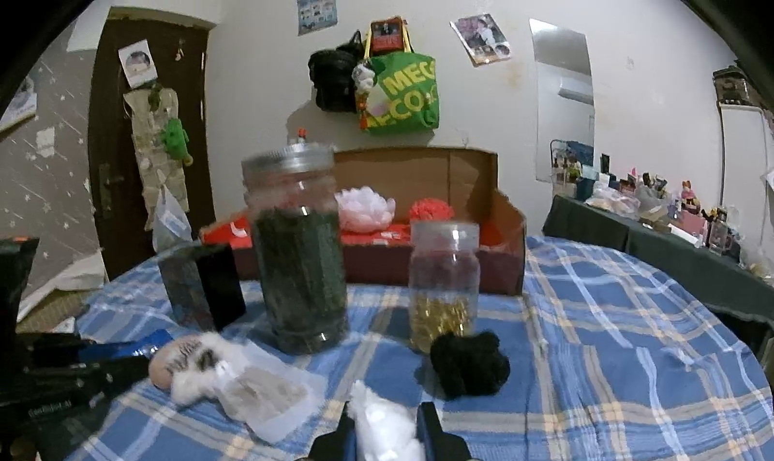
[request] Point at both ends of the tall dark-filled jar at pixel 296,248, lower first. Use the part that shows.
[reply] 312,353 and 288,145
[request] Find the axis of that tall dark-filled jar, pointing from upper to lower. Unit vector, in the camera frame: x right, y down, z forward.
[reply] [0.01, 0.98, 0.19]
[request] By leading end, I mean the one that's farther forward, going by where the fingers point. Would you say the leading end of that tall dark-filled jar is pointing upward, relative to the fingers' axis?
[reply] no
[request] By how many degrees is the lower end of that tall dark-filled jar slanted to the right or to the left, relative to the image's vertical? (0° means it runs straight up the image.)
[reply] right by 6°
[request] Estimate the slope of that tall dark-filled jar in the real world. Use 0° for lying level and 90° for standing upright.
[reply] 88°
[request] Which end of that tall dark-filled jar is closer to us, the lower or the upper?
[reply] upper
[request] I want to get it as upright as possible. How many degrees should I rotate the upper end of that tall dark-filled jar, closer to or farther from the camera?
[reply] 0°
